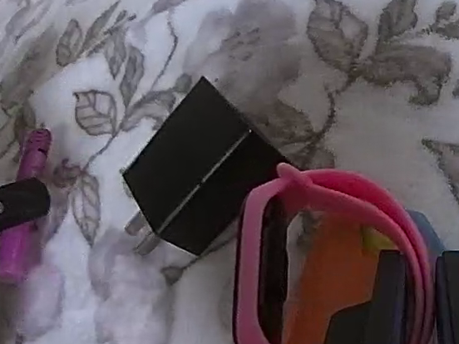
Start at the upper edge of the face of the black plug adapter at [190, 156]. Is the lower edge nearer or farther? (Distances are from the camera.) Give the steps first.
Normal (right, down, forward): [-0.59, -0.37, -0.72]
Result: Nearer.
